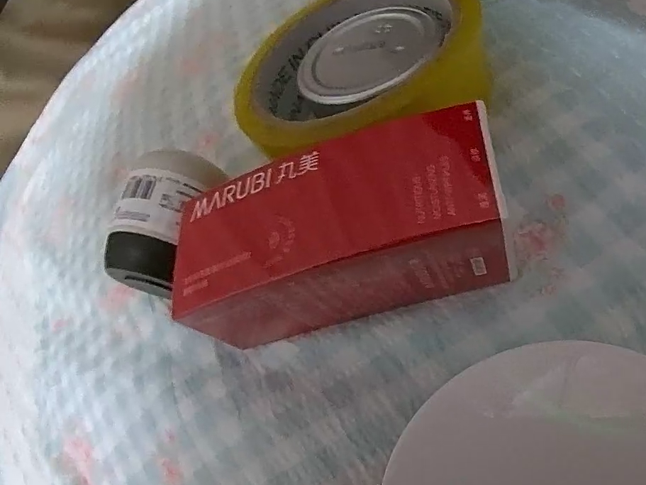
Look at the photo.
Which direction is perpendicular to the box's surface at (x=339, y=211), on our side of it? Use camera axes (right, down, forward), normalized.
x=-0.46, y=-0.41, z=-0.79
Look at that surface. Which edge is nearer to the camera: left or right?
right
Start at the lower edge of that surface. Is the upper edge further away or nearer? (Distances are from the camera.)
further away
